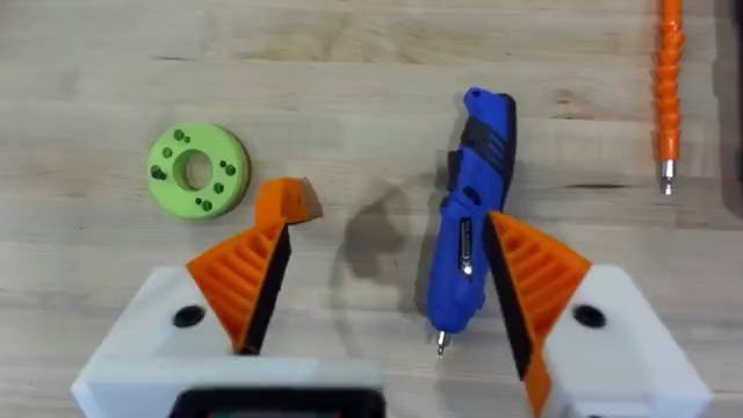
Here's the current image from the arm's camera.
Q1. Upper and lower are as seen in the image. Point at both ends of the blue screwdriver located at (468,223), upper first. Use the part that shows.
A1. (497,90) and (439,355)

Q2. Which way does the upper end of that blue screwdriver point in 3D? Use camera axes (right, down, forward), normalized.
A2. [0.22, -0.97, 0.03]

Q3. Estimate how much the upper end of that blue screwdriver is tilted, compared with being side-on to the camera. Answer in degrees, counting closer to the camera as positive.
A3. -3

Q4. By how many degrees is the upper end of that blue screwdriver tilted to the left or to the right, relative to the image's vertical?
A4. Right by 12 degrees

